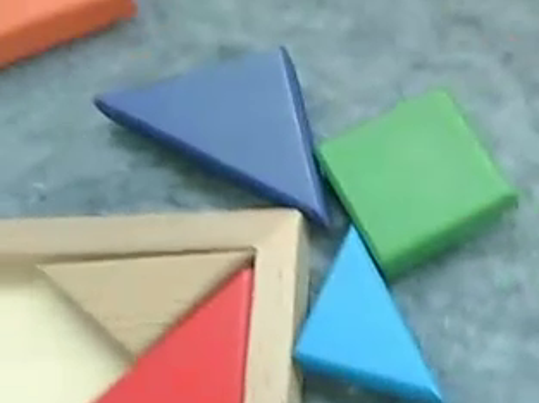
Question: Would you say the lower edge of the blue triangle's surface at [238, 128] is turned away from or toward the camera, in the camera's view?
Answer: Toward the camera.

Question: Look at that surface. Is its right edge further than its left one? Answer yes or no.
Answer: No.

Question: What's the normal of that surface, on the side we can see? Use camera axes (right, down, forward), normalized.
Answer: [-0.34, -0.49, -0.80]

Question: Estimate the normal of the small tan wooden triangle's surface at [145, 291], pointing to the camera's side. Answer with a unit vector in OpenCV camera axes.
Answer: [-0.31, -0.52, -0.80]

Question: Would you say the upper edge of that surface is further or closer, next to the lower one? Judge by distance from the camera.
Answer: Further.

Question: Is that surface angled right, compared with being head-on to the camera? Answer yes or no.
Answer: No.

